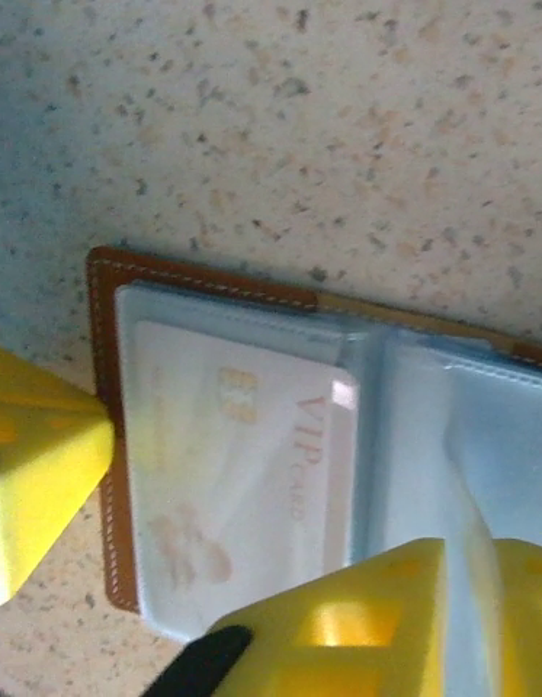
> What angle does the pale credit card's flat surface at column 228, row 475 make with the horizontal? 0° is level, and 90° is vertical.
3 degrees
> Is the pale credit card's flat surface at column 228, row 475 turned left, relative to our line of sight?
yes
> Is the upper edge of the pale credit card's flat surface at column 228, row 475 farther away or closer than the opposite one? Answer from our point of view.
closer
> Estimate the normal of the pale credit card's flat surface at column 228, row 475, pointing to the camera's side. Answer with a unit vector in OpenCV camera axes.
x=-0.57, y=0.26, z=-0.78
